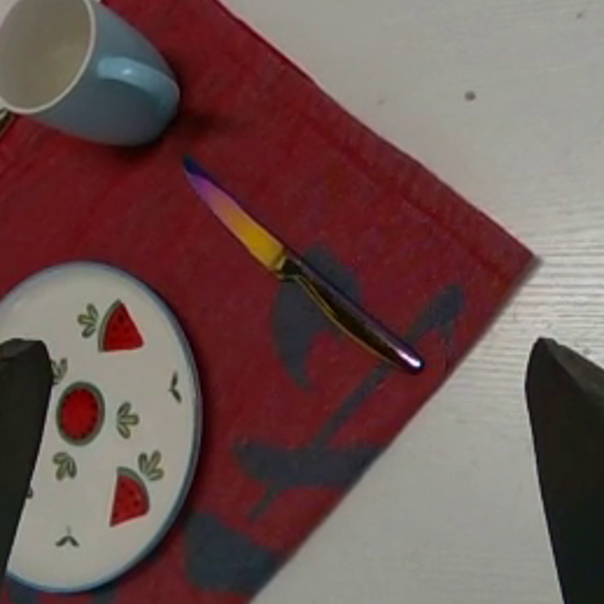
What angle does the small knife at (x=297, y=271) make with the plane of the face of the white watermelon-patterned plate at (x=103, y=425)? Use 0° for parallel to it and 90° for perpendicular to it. 1°
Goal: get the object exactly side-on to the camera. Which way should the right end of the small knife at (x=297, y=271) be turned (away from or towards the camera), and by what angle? Turn it away from the camera by 29°
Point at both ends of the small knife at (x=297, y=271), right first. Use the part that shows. (x=417, y=373) and (x=175, y=168)
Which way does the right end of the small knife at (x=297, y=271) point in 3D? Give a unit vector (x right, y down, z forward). x=0.67, y=0.58, z=-0.45
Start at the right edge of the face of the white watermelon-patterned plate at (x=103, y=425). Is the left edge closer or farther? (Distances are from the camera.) Farther
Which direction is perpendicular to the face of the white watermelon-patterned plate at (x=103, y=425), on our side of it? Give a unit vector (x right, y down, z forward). x=-0.49, y=-0.13, z=-0.86
